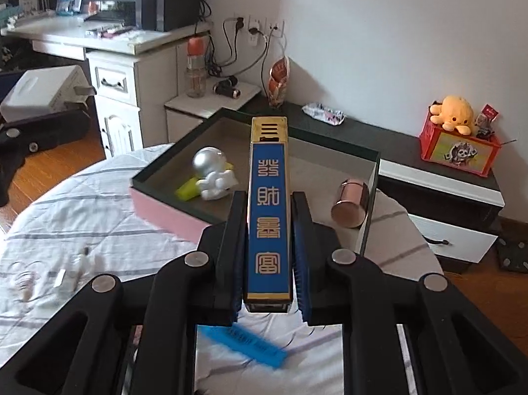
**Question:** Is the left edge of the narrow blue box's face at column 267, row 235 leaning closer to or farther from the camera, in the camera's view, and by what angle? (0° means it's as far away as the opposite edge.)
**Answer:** 1° closer

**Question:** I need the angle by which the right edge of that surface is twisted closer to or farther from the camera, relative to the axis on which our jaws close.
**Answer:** 1° farther

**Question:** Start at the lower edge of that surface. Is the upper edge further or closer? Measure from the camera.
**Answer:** further

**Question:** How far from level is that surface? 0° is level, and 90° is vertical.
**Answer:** 8°

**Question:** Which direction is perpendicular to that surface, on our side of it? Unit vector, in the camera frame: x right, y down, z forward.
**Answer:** (0.01, -0.65, -0.76)

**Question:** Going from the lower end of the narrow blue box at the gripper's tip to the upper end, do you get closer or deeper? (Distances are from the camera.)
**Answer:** deeper

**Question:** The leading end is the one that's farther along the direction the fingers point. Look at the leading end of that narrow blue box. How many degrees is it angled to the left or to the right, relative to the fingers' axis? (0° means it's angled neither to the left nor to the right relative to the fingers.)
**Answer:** 0°

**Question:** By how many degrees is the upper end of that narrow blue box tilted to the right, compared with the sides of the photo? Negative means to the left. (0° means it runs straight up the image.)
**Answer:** 0

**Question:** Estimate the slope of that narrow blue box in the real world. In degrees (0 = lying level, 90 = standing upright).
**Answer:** 7°

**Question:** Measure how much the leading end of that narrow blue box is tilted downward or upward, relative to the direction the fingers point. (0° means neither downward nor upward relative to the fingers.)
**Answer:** 22° up

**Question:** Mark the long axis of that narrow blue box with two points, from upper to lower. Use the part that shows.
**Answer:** column 268, row 117 and column 269, row 312

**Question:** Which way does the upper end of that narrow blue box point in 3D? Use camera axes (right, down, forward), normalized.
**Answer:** (0.01, -0.77, 0.64)

